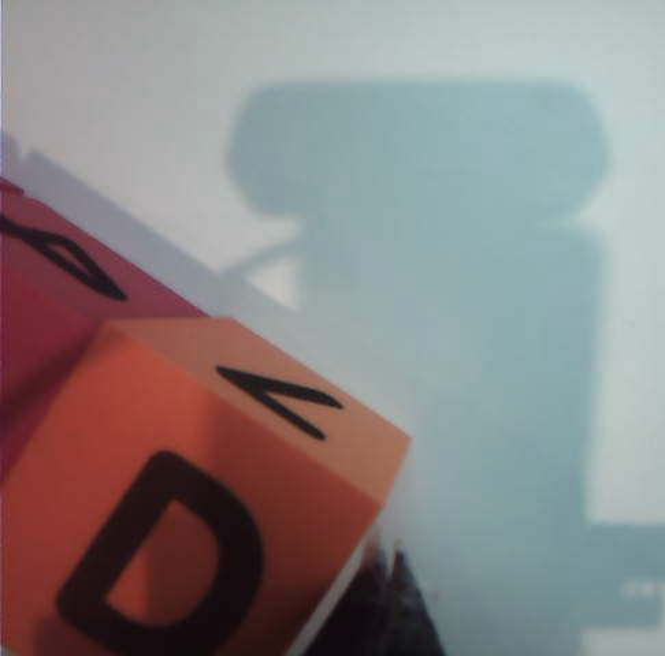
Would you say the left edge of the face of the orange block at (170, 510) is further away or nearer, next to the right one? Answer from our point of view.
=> further away
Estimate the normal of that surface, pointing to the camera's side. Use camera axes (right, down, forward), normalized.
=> [-0.16, 0.01, -0.99]
